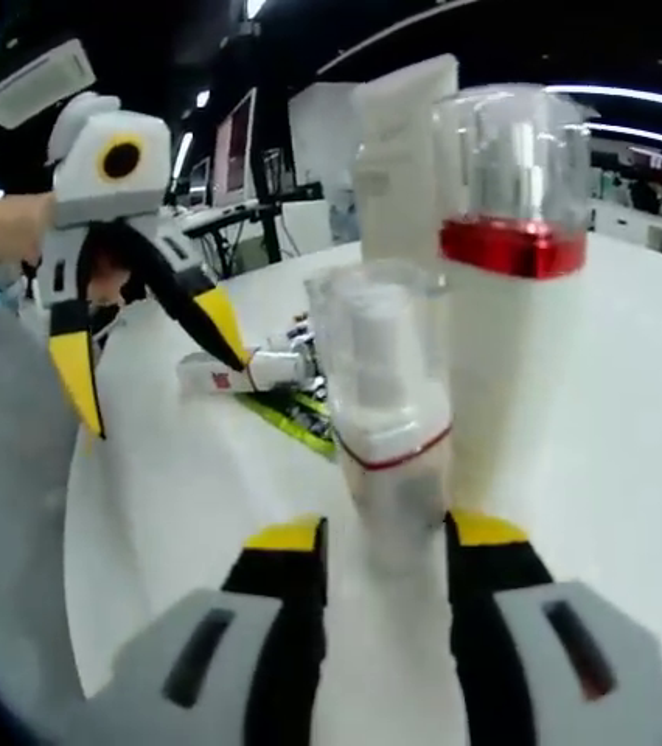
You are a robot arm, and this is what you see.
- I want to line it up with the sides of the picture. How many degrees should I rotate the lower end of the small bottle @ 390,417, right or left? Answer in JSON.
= {"turn": "left", "degrees": 6}
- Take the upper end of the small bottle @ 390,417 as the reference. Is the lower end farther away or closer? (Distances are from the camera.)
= Farther away
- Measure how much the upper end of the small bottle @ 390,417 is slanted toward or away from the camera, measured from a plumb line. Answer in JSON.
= {"direction": "away", "degrees": 13}
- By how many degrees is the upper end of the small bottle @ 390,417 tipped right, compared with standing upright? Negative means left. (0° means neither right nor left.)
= 0
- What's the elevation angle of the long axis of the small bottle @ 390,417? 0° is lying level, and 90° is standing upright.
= 77 deg
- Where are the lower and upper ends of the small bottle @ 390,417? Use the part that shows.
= 405,572 and 375,261
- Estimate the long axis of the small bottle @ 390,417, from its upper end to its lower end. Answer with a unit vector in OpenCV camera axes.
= (0.15, 0.92, 0.36)
